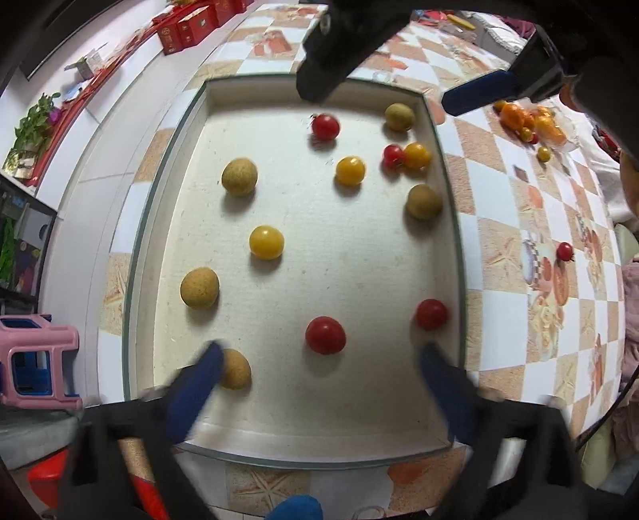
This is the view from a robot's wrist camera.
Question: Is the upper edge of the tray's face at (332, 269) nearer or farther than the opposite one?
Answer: Farther.

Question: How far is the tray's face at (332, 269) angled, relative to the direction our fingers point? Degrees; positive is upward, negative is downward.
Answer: 27

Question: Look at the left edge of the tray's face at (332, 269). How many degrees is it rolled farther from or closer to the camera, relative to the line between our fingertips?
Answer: Closer by 3°.

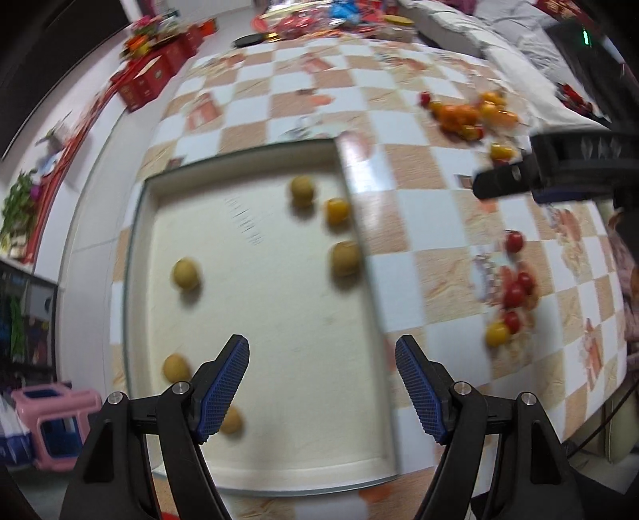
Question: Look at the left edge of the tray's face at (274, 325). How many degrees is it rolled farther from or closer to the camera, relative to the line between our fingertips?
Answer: Farther by 1°.

